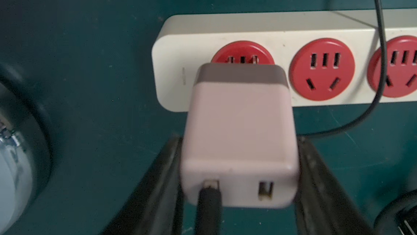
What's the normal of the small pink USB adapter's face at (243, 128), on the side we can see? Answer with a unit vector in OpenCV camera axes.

(-0.08, -0.48, -0.87)

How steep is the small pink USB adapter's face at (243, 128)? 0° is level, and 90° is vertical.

69°

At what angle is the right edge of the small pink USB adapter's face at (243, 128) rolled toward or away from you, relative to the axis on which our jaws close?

away by 1°

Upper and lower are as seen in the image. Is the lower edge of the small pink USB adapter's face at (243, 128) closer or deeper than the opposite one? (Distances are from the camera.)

closer

